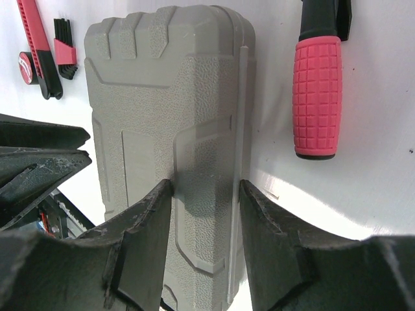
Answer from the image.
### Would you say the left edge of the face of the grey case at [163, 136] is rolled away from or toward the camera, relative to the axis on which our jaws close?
away from the camera

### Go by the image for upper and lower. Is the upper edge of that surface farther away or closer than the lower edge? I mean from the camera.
closer

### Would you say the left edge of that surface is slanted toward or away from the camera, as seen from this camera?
away from the camera

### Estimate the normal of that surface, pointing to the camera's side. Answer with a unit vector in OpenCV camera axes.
(-0.59, 0.24, -0.77)

